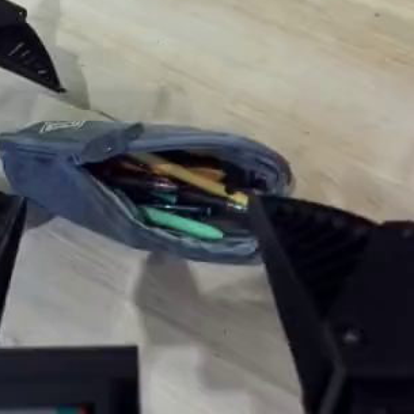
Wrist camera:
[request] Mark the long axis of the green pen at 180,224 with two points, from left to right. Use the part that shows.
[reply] 139,211 and 223,237
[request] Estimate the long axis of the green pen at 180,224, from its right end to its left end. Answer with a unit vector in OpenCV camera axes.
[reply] x=-0.95, y=-0.27, z=0.16
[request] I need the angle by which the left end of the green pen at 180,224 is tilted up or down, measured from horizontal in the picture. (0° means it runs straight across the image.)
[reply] up by 17 deg
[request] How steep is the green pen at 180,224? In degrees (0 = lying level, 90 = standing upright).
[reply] 5 deg
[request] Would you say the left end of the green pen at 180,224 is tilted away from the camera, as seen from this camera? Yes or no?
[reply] yes
